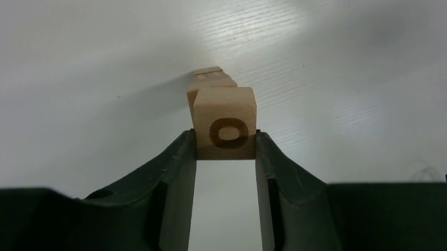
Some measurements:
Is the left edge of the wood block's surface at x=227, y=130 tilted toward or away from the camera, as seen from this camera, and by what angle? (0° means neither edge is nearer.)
0°.
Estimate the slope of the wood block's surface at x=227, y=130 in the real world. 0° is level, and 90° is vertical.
8°.
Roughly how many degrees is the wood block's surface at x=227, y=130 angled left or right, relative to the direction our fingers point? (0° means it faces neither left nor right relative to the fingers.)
Right by 3°.
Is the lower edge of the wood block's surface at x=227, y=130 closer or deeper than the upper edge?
Deeper.
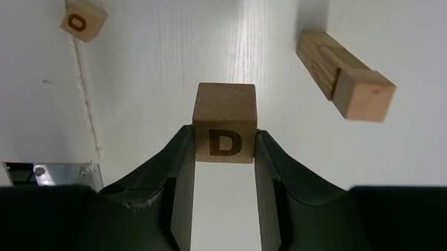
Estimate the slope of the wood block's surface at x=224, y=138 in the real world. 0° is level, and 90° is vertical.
10°.
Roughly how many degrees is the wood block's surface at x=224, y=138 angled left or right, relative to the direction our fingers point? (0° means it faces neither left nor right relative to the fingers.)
Left by 3°.
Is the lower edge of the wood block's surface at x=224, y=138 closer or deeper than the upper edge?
Deeper.
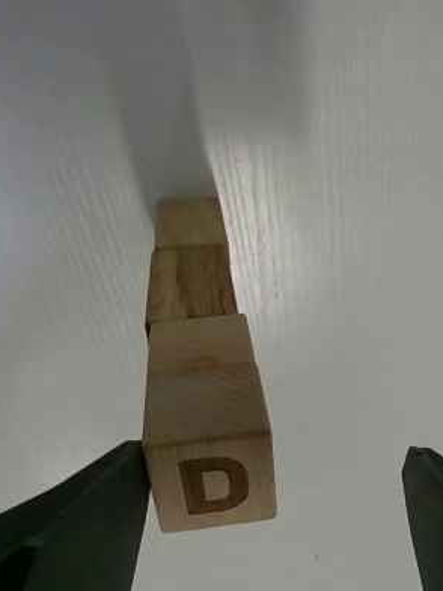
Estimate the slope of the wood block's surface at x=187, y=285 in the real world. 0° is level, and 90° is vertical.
90°.
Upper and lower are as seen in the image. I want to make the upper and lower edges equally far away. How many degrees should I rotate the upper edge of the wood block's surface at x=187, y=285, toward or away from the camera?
Turn it toward the camera by 64°.
